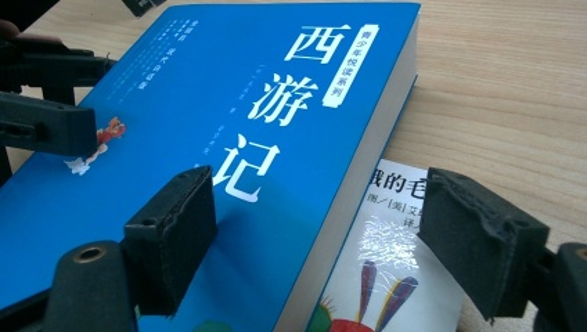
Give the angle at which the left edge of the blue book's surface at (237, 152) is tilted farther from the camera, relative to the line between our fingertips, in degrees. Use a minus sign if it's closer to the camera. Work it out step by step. Normal (right, down, forward): x=-0.29, y=-0.50, z=-0.82
Line between the fingertips: x=1.00, y=0.01, z=0.01
Result: 17
